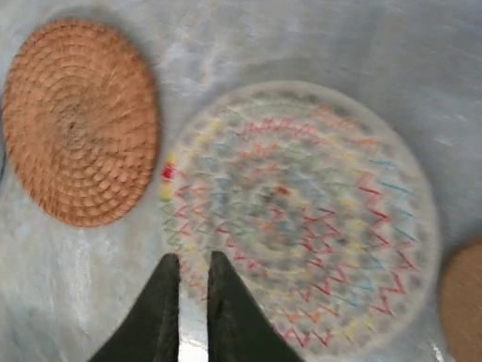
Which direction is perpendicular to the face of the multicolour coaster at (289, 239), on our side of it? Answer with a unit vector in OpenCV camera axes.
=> (-0.34, 0.07, -0.94)
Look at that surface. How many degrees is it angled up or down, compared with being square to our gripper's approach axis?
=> 29° up
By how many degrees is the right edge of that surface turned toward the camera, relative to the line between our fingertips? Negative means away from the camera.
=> 27
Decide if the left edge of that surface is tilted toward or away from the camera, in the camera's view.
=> away from the camera
